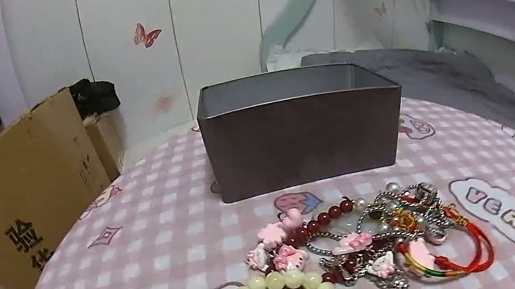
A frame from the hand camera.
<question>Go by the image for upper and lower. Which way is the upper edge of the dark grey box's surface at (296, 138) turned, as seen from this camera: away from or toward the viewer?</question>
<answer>Toward</answer>
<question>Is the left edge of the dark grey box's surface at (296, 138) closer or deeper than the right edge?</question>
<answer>Closer</answer>
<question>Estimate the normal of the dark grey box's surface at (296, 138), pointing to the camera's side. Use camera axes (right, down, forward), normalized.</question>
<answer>[0.16, 0.40, -0.90]</answer>
